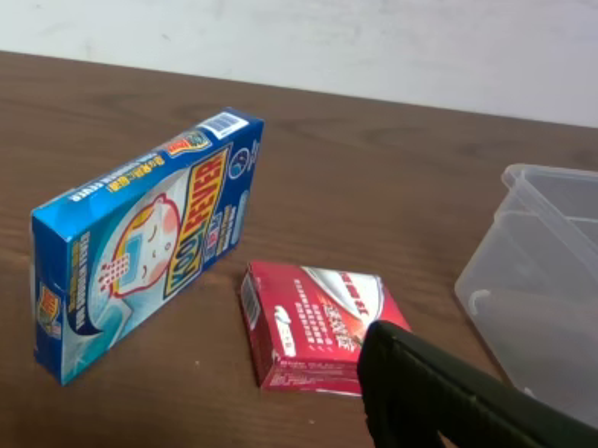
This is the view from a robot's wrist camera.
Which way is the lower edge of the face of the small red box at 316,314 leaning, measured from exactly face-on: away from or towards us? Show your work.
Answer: Normal (right, down, forward): [0.30, -0.77, -0.57]
Result: towards
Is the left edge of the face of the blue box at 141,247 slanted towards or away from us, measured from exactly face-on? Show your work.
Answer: Normal (right, down, forward): [0.87, 0.43, -0.24]
Result: towards
